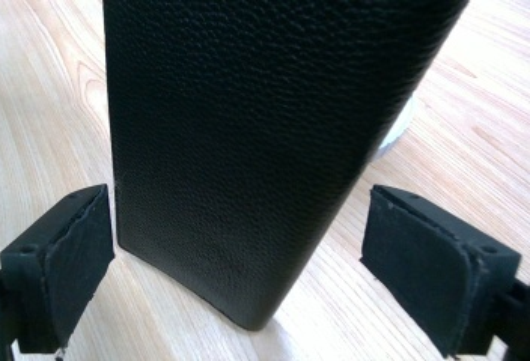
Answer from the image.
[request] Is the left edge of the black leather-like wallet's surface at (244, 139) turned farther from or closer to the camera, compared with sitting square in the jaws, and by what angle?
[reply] 31 deg farther.
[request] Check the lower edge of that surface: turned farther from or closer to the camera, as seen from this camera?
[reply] Farther.
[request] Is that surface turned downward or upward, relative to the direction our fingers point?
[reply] Down.
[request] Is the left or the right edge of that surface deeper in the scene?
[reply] Left.
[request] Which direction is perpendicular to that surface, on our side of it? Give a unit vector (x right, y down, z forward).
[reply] x=-0.39, y=0.50, z=-0.78
